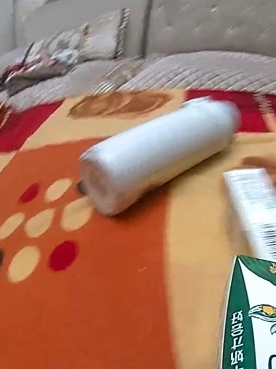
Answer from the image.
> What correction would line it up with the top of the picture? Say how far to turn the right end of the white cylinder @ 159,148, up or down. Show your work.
Ends: right 237,110; left 86,194
Result: turn it 29° down
